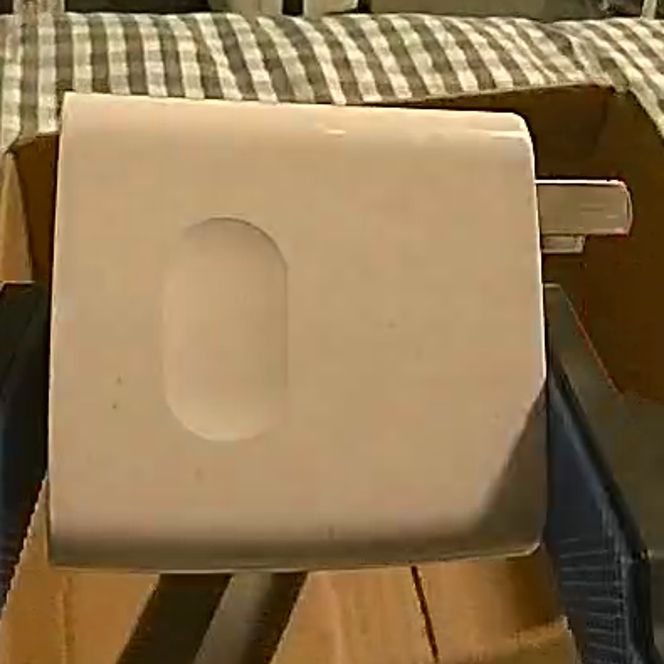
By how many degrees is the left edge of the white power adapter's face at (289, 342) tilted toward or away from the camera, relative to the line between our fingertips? Toward by 6 degrees.
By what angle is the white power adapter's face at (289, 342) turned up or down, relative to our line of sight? Up by 5 degrees.
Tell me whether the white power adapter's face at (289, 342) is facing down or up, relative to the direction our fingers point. Up.
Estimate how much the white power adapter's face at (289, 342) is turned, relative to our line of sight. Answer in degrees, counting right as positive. 8
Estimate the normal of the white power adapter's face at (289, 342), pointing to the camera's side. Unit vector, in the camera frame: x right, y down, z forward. x=0.17, y=-0.09, z=-0.98
